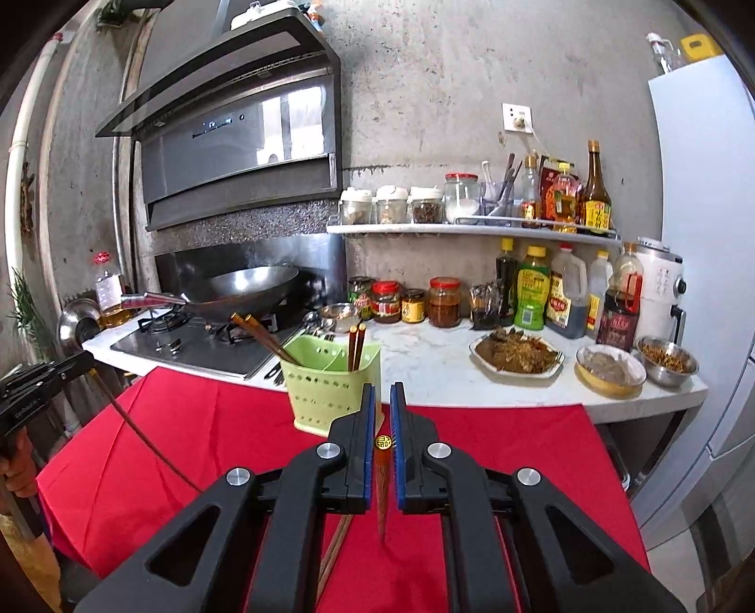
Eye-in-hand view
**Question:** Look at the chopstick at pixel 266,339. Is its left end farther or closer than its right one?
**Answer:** Closer.

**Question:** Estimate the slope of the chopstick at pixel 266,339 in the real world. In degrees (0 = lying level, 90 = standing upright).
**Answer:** 55 deg.

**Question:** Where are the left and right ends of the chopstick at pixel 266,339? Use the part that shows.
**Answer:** 235,311 and 299,367

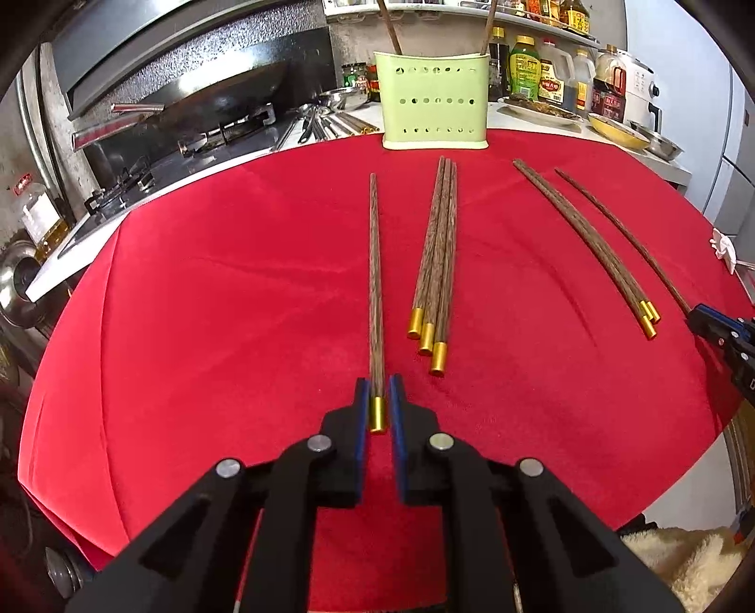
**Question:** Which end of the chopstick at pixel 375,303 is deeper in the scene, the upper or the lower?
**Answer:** Upper.

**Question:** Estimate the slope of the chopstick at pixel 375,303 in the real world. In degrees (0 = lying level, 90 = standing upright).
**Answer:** 1 deg.

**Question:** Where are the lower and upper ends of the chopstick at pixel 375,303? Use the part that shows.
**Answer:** 378,433 and 372,173

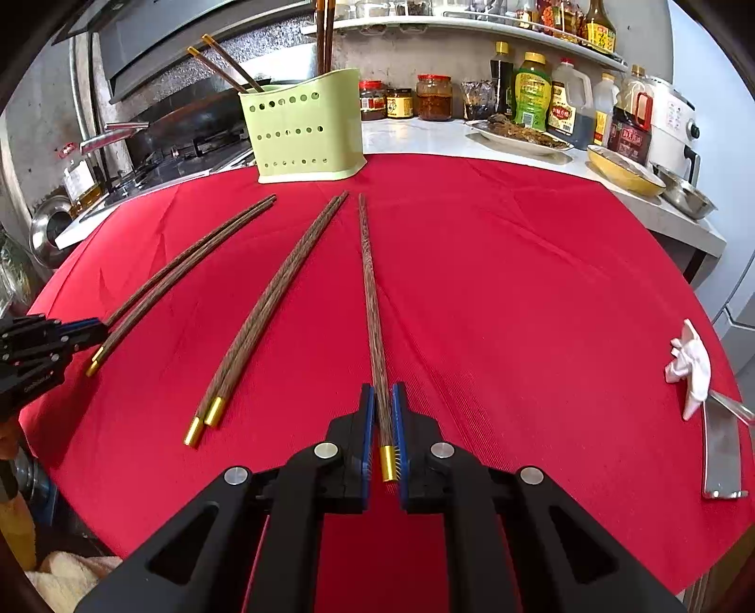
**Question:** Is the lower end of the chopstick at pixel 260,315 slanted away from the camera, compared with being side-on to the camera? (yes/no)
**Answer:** No.

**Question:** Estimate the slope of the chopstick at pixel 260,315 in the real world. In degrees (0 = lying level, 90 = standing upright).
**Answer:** 0 deg.

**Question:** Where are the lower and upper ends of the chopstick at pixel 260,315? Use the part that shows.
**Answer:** 193,449 and 345,190

